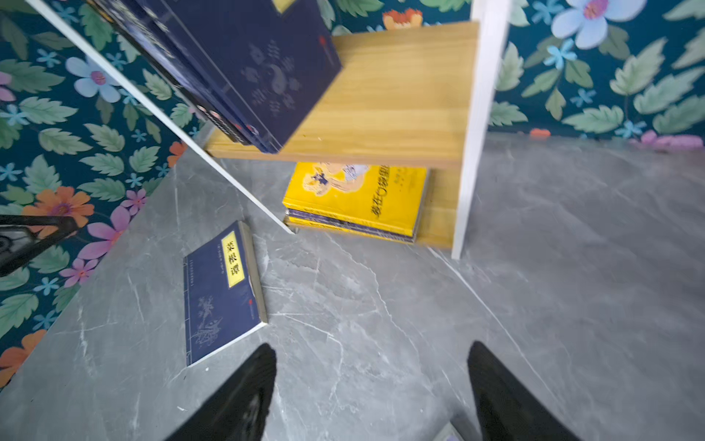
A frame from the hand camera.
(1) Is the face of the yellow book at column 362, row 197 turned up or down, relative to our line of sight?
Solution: up
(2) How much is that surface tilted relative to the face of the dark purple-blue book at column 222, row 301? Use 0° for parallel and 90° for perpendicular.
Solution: 3°
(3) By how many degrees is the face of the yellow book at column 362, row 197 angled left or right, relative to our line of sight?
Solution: 16° left
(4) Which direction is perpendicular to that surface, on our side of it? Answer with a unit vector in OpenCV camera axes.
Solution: [-0.27, -0.39, -0.88]
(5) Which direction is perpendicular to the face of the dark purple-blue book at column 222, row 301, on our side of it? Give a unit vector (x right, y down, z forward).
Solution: [-0.31, -0.41, -0.86]
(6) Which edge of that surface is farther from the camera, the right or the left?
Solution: left
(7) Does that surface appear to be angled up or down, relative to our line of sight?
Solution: up
